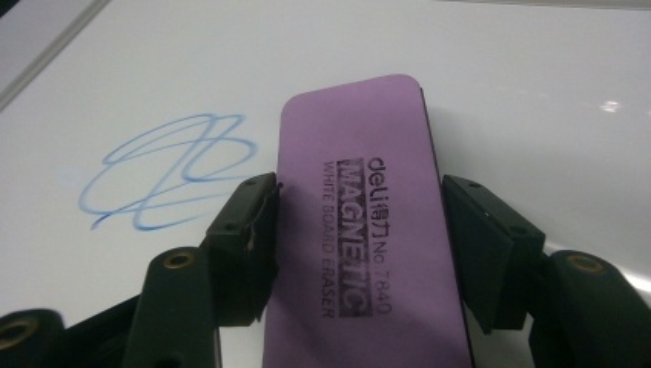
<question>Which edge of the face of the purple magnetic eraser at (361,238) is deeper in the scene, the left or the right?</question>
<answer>the left edge</answer>
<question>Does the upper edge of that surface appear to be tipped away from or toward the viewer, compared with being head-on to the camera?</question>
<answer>away from the viewer</answer>
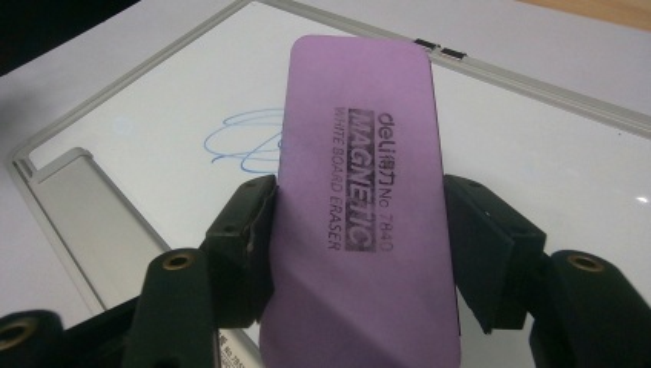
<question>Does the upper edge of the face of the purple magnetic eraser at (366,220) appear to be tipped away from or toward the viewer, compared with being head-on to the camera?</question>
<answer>away from the viewer</answer>
